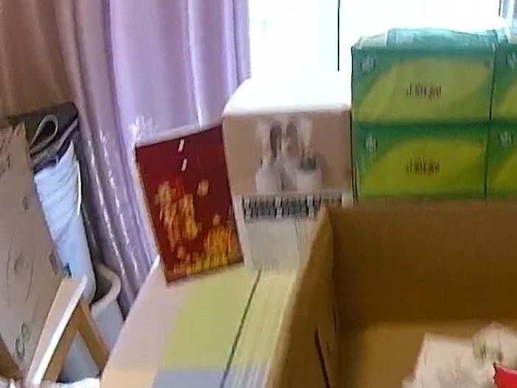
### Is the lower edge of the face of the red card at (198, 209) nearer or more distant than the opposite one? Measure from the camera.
more distant

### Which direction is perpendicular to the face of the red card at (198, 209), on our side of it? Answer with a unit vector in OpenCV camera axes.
x=0.16, y=0.45, z=-0.88

